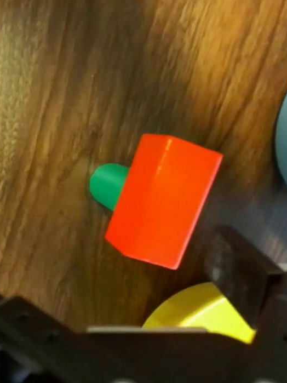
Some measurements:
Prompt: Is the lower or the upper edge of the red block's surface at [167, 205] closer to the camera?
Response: Upper.

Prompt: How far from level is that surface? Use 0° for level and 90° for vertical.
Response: 4°.

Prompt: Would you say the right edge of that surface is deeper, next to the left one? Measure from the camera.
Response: Yes.

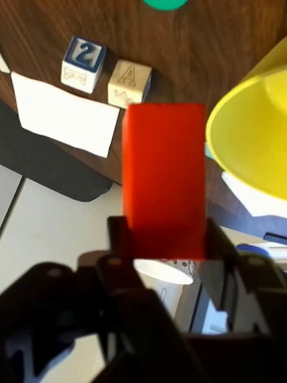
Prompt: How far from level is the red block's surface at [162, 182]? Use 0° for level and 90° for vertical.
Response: 79°.

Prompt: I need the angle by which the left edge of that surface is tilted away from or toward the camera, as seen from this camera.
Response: 5° toward.

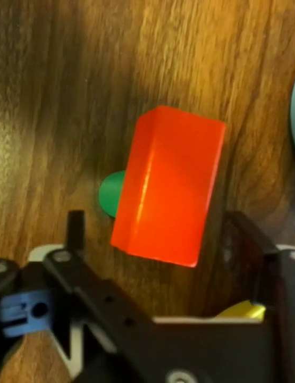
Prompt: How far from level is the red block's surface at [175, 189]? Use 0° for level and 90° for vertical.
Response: 3°.

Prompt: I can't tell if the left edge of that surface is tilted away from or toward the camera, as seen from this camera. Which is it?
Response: Toward.

